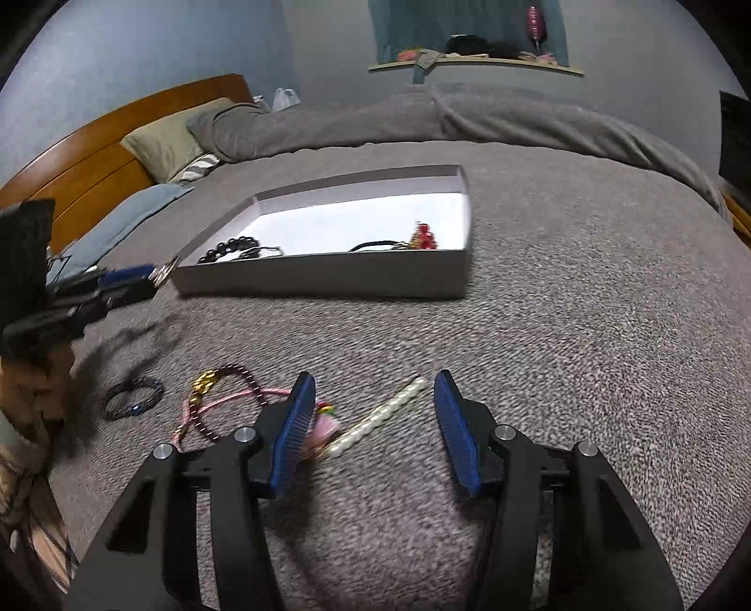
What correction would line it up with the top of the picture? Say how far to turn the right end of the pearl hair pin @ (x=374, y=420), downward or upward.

turn it 38 degrees downward

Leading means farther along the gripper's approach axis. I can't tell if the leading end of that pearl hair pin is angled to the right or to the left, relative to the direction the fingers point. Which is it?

to the right

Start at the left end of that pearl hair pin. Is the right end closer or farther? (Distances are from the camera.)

farther

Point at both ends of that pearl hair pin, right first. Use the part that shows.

(x=424, y=378) and (x=322, y=458)

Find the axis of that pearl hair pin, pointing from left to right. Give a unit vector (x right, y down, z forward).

x=0.76, y=-0.50, z=0.40

